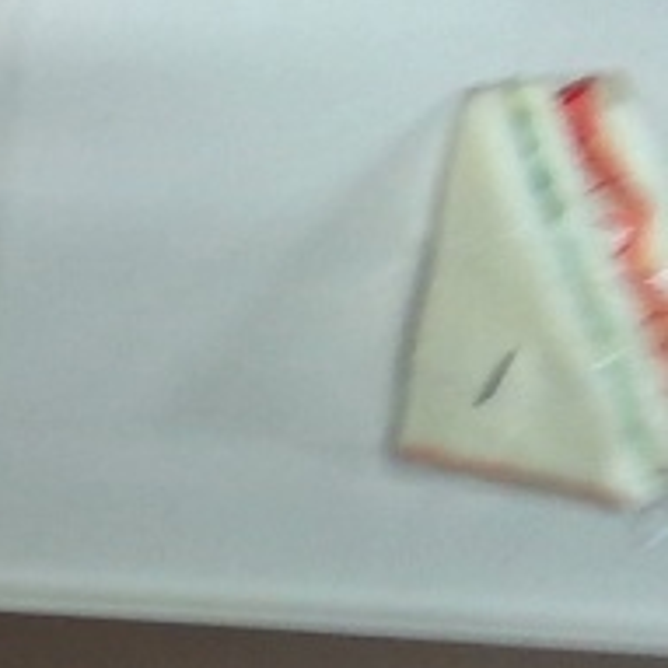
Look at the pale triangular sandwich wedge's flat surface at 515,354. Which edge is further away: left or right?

The left edge.

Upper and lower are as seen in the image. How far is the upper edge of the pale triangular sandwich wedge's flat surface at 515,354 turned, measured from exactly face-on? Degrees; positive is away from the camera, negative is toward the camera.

-6

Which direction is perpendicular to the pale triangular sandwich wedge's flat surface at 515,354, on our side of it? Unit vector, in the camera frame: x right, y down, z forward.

(-0.74, 0.07, -0.66)

